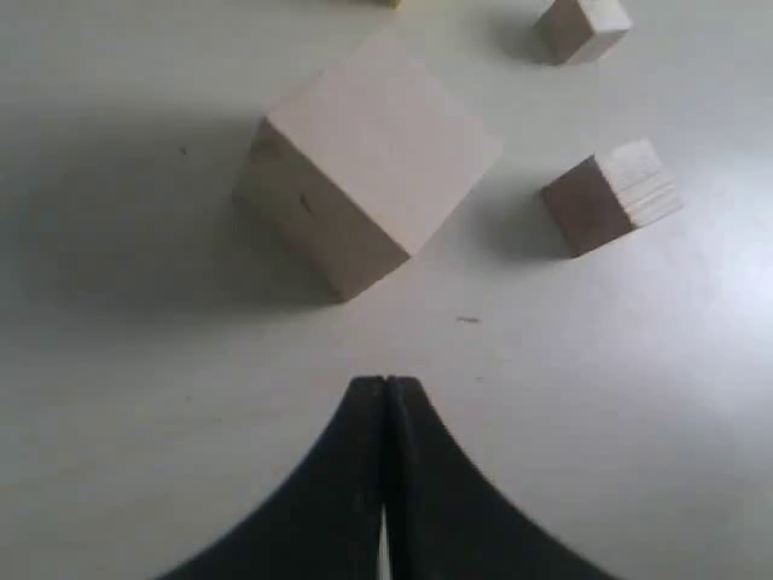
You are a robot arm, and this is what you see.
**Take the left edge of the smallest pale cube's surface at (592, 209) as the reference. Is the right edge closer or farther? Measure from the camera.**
closer

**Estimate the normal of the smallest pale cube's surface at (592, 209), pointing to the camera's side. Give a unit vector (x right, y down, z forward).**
x=-0.80, y=0.32, z=-0.50

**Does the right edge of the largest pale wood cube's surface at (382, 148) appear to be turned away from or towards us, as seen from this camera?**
away

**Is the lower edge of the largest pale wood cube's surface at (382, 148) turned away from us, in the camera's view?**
nope

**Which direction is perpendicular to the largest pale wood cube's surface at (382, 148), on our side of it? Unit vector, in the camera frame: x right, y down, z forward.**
x=0.39, y=-0.29, z=-0.87

